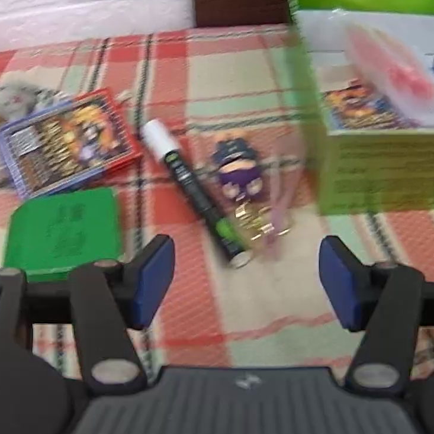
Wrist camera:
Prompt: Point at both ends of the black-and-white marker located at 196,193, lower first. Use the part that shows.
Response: 246,264 and 147,121

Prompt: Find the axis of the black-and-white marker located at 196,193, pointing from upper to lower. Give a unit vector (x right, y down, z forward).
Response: [0.48, 0.67, -0.57]

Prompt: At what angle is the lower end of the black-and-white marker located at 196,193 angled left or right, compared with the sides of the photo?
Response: 35° right

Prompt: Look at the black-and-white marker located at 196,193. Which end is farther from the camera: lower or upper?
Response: upper

